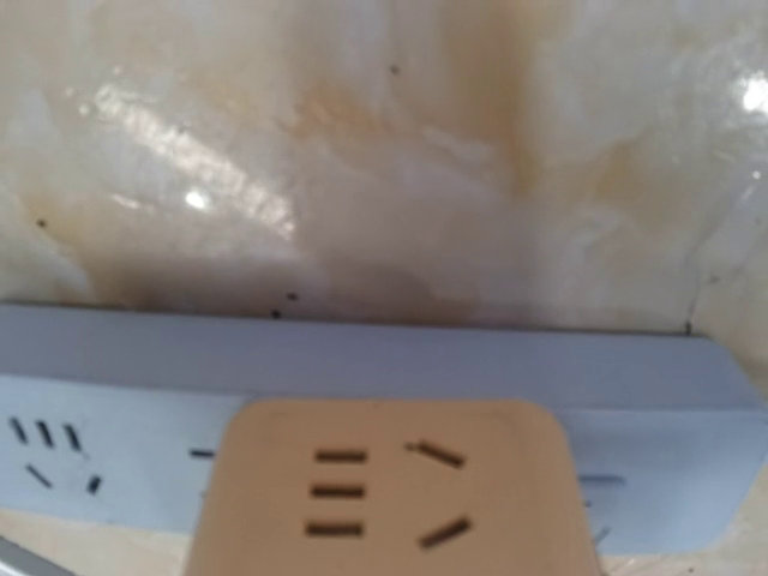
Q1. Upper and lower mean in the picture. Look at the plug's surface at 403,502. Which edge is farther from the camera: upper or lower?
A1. Upper

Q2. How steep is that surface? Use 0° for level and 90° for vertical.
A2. 87 degrees

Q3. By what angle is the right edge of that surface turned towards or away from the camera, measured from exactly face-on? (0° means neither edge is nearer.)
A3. Away by 2 degrees

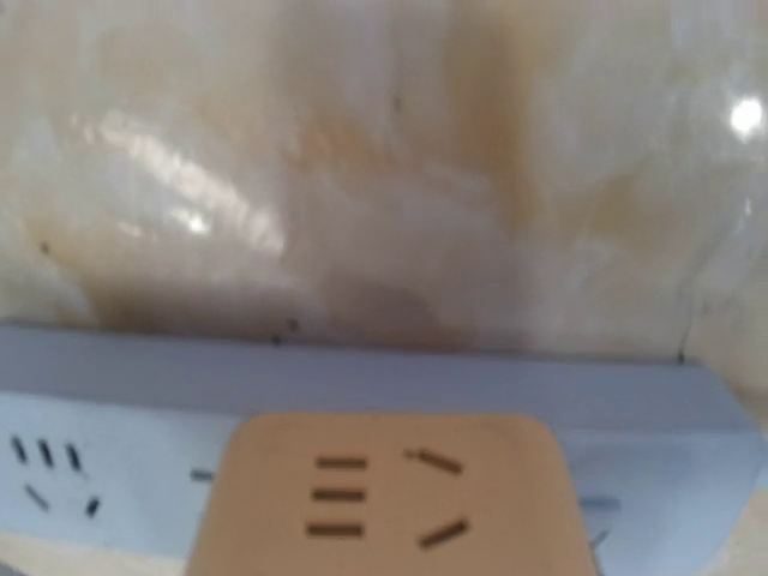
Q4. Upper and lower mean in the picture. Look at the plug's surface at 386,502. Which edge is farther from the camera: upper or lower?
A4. Upper

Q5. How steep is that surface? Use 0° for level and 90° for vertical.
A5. 90 degrees

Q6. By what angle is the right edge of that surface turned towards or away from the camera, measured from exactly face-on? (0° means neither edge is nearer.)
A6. Away by 4 degrees

